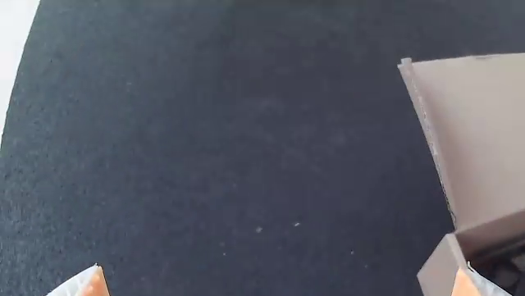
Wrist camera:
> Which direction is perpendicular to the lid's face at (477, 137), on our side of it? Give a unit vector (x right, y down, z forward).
(-0.04, -0.36, -0.93)
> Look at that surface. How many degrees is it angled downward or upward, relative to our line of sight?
Up by 25°.
